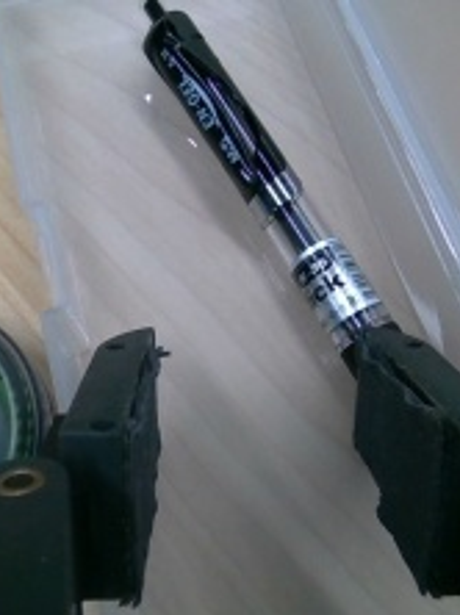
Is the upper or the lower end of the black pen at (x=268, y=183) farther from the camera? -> The upper end.
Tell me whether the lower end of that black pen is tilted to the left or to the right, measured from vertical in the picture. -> To the right.
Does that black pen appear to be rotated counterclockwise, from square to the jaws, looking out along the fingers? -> Yep.
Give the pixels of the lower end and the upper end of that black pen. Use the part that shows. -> (x=379, y=351) and (x=146, y=0)
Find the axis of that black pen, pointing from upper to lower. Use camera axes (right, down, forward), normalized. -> x=0.50, y=0.83, z=-0.26
